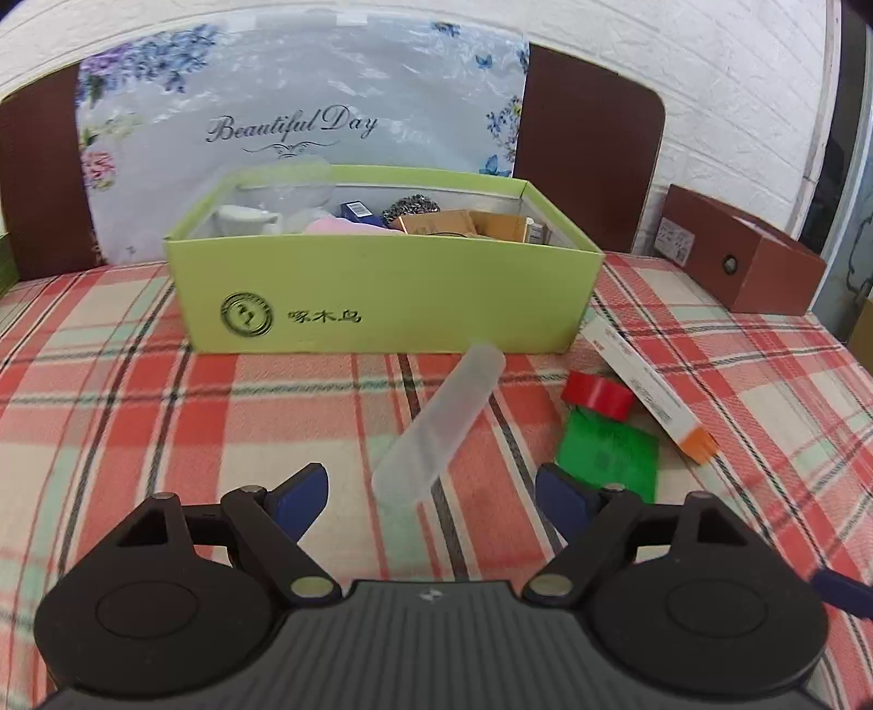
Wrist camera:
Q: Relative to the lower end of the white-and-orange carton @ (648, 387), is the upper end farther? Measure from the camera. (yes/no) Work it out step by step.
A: Ends: upper (582, 317); lower (709, 460)
Axis, lower to upper (right, down, forward): x=-0.30, y=-0.60, z=0.75
Result: yes
